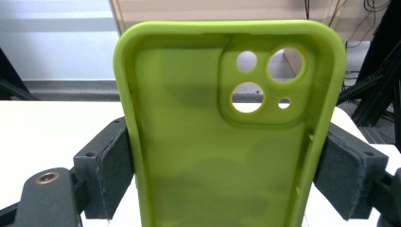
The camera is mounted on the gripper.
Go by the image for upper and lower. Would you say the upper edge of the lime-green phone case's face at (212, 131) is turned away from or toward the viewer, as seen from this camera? Toward the viewer.
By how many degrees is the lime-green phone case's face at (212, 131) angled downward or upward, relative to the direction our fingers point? Downward by 4°.
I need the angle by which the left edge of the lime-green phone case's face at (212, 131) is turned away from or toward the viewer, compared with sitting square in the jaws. Away from the viewer by 2°.
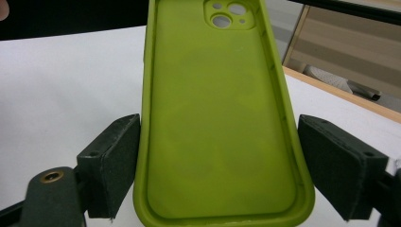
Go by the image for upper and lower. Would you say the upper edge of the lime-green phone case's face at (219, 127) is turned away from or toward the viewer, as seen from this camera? Away from the viewer.
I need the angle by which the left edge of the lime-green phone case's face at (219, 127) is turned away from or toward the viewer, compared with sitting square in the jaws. Toward the viewer by 3°.
